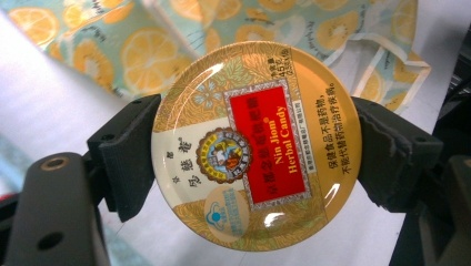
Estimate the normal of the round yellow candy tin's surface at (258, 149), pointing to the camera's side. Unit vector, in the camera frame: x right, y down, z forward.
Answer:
[0.03, 0.02, -1.00]
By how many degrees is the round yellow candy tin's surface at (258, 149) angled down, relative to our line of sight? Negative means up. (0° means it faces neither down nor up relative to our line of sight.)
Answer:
5
